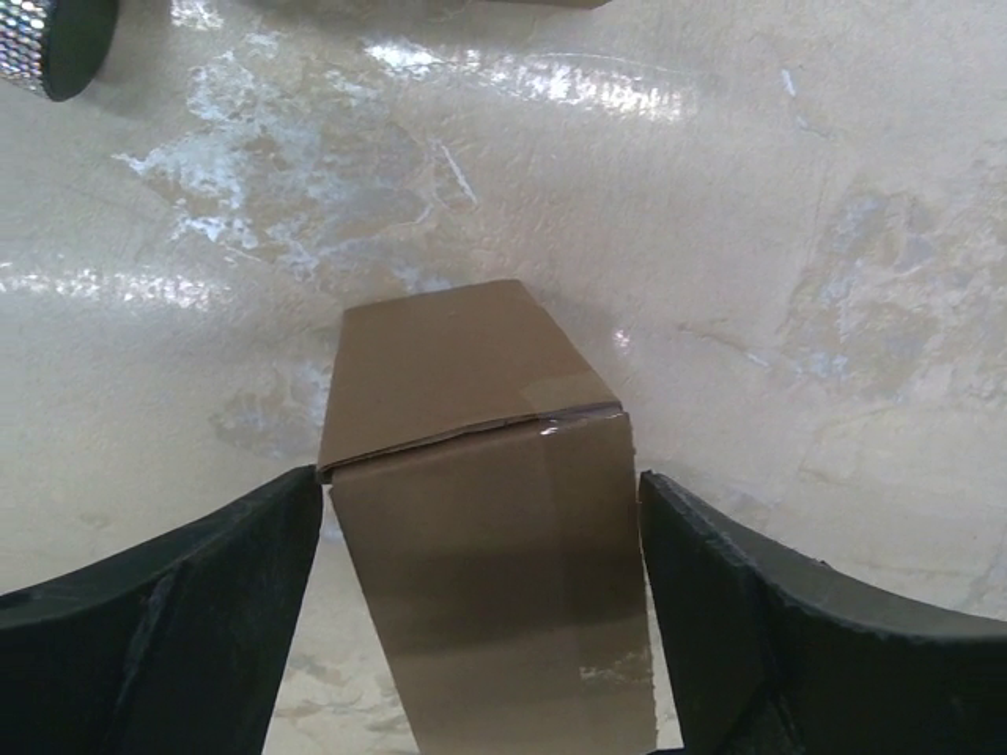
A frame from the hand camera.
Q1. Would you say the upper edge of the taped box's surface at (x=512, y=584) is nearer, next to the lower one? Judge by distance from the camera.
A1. Yes.

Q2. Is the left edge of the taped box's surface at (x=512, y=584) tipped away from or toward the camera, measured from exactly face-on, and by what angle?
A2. Toward by 13 degrees.

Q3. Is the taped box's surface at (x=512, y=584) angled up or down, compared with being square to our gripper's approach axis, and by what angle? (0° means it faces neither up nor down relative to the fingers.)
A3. Up by 26 degrees.

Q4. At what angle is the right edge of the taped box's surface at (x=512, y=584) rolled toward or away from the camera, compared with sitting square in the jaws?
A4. Away by 10 degrees.

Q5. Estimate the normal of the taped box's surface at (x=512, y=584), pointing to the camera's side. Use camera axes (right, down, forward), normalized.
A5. x=0.17, y=0.37, z=-0.91

